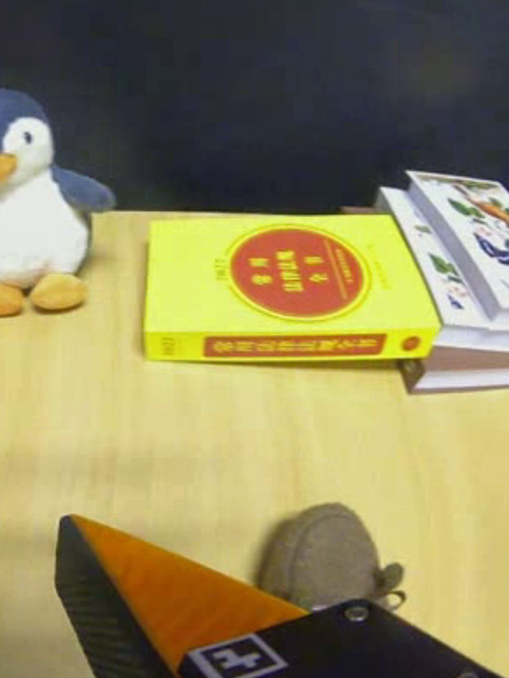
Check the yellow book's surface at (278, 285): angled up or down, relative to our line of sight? up
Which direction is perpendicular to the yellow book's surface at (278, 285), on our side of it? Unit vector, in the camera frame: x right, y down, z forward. [0.07, -0.67, -0.74]
